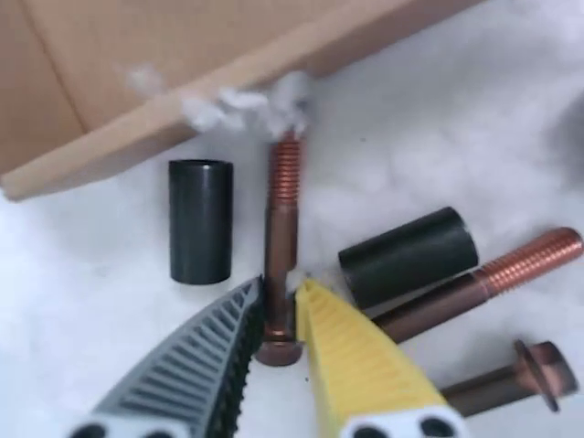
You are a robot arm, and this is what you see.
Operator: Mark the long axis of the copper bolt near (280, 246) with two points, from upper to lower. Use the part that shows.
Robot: (284, 131) and (277, 366)
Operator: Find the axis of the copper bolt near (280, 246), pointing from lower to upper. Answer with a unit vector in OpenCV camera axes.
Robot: [0.03, -1.00, -0.01]
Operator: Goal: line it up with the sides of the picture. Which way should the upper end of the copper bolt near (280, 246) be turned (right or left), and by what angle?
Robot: turn it 2 deg left
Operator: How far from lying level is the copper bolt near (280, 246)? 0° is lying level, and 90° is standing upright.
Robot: 10 deg
